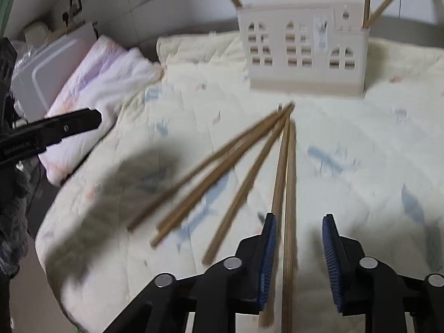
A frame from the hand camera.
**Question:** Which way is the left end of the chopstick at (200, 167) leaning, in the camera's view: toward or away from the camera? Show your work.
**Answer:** Ends: left (127, 229); right (278, 110)
Axis, right to left (right, down, forward): (-0.76, 0.59, -0.26)
Result: Toward

